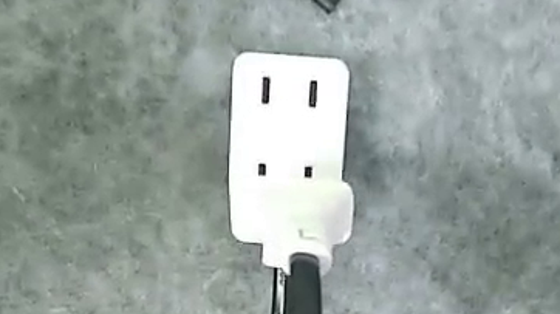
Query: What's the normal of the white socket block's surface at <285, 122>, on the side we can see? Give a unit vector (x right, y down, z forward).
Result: x=-0.07, y=0.04, z=-1.00
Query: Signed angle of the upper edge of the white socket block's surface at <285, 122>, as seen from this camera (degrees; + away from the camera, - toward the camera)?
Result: 0
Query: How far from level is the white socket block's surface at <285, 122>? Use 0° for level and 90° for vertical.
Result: 3 degrees
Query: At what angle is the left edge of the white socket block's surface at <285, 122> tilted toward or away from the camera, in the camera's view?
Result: away from the camera by 3 degrees
